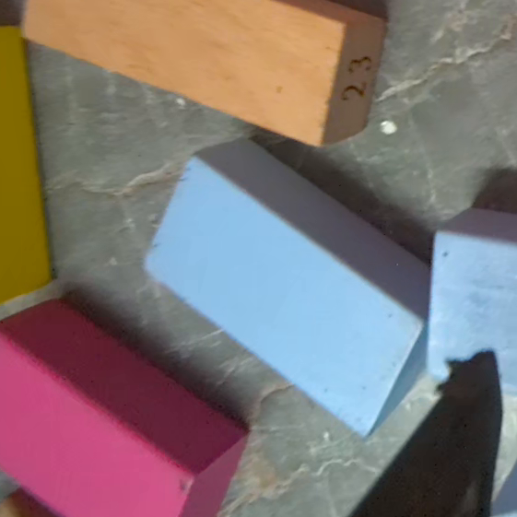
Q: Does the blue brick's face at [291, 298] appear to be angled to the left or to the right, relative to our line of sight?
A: Left
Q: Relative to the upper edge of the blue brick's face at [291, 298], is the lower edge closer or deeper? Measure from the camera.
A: Deeper
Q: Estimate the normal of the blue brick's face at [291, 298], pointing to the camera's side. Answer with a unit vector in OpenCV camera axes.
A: (-0.65, 0.33, -0.68)
